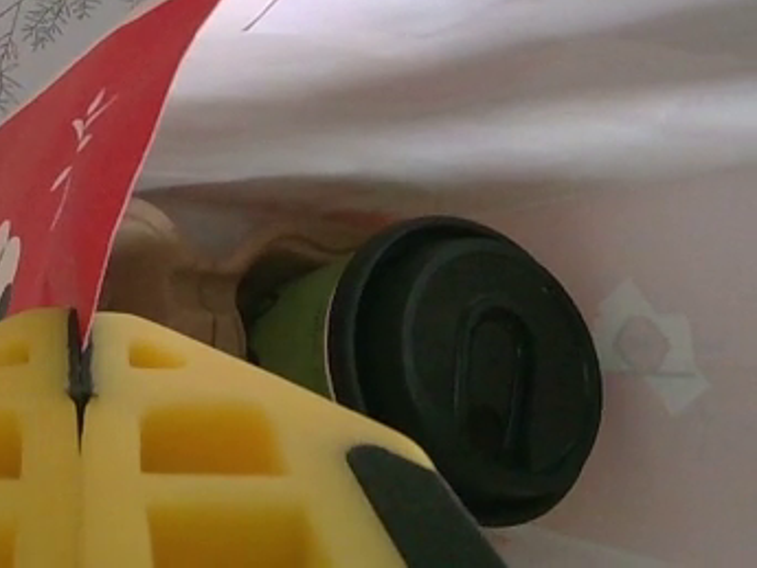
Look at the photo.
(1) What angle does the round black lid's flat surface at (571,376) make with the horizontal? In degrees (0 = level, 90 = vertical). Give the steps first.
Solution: Normal (right, down, forward): (0.42, -0.08, -0.91)
Up: (0.51, -0.13, -0.85)
Result: 7°
